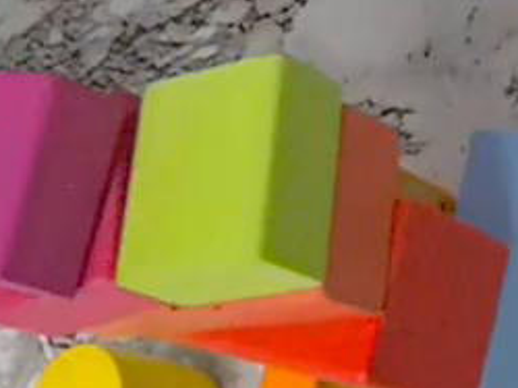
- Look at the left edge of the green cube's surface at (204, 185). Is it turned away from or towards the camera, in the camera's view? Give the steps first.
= Normal (right, down, forward): x=-0.67, y=-0.29, z=-0.68
Result: Away
